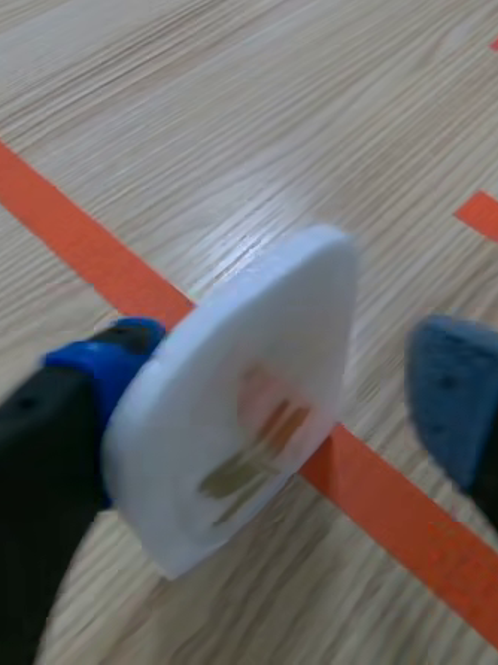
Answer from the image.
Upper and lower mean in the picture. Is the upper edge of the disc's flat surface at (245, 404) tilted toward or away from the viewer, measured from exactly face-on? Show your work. Normal (right, down, forward): [0.70, 0.53, -0.47]
Result: Toward.
